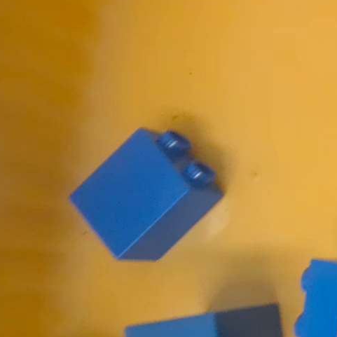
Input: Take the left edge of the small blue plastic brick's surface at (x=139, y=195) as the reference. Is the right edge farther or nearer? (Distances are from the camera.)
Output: nearer
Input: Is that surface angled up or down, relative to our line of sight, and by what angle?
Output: up by 10 degrees
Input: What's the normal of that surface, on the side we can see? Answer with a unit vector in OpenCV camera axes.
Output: [-0.69, -0.16, -0.70]
